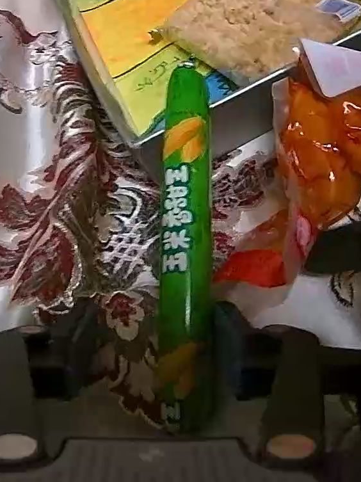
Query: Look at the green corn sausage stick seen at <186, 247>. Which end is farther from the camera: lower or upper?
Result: The upper end
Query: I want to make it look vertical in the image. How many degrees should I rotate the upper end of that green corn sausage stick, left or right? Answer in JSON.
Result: {"turn": "left", "degrees": 1}
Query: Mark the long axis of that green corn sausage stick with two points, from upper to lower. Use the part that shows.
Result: <188, 61> and <180, 432>
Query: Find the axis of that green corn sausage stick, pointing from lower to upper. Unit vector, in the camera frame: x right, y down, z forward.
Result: [0.02, -0.97, 0.23]
